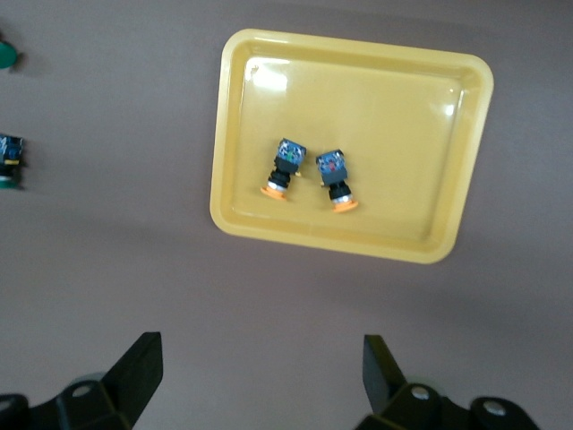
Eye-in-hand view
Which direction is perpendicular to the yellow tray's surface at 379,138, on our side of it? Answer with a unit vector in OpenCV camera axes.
x=-0.10, y=0.22, z=-0.97

